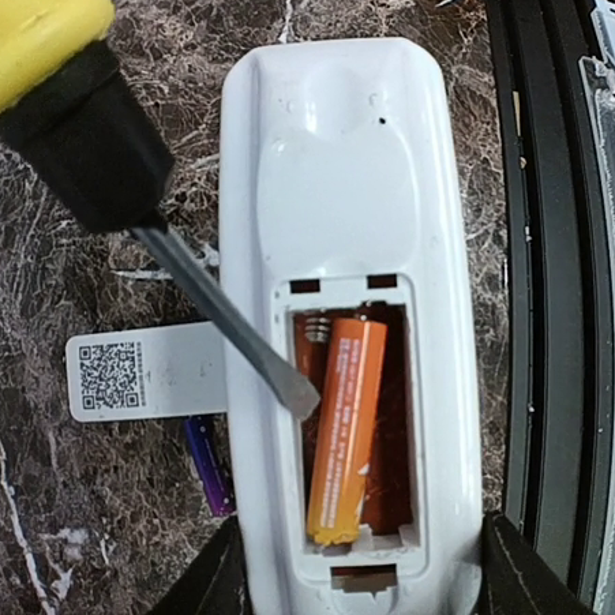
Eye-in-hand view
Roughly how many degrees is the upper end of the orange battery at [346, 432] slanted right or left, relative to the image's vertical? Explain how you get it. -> Ends: upper [360, 317]; lower [332, 547]
Result: Right by 7°.
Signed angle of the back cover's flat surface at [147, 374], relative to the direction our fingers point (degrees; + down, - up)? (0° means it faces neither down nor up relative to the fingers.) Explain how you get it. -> Normal (right, down, forward): (-0.01, -0.15, -0.99)
Fingers: (0.10, -0.44, 0.89)
Result: -34
